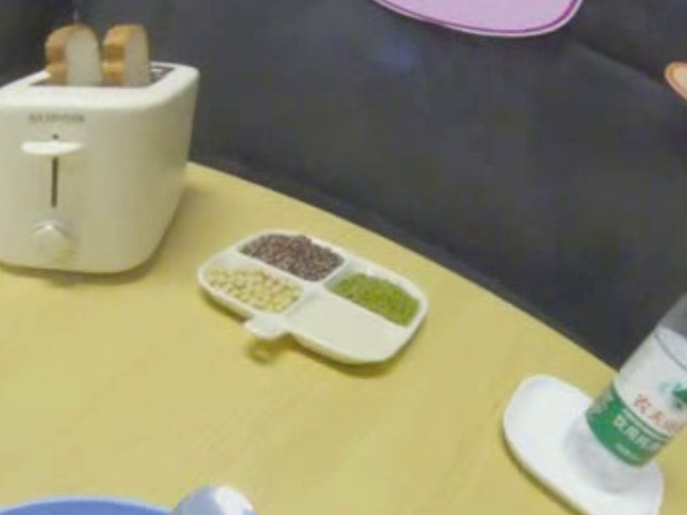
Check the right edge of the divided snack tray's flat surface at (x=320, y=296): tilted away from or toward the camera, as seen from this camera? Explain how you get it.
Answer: Normal (right, down, forward): (0.31, -0.83, -0.46)
Result: away
